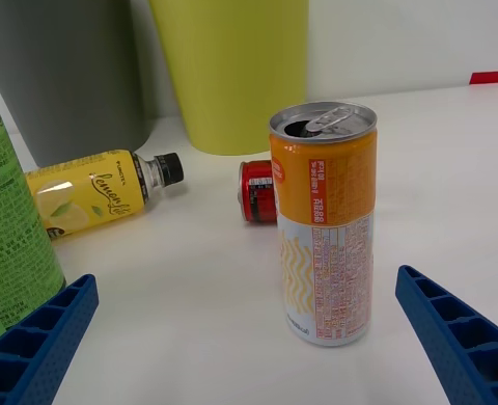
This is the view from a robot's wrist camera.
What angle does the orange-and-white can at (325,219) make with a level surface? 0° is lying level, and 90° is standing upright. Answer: 88 degrees
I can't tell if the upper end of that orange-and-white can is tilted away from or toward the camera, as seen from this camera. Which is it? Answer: toward
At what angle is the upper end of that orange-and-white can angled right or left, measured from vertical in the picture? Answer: 2 degrees left
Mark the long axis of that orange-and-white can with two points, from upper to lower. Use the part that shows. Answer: (321,102) and (328,345)
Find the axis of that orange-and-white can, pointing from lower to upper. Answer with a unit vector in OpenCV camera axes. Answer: x=-0.10, y=-0.86, z=-0.49
